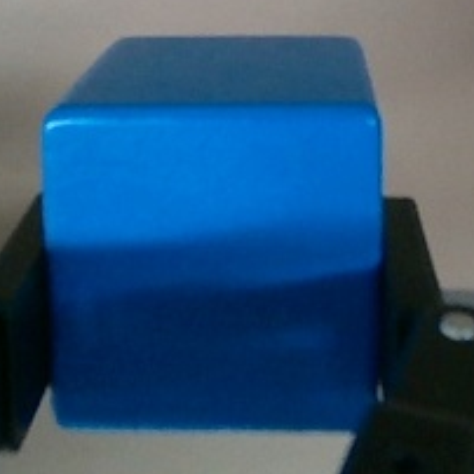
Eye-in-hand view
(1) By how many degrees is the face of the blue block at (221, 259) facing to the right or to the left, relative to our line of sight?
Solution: 7 degrees left
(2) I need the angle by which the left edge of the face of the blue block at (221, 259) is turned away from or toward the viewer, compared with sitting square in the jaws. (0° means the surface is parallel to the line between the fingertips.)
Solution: 3 degrees away
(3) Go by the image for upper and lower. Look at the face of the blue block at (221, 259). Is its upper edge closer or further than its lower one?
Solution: Closer
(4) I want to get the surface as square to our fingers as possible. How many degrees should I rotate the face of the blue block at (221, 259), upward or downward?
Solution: Turn it 5 degrees down
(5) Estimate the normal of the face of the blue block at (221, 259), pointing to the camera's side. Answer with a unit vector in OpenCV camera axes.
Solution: [-0.09, 0.37, -0.93]
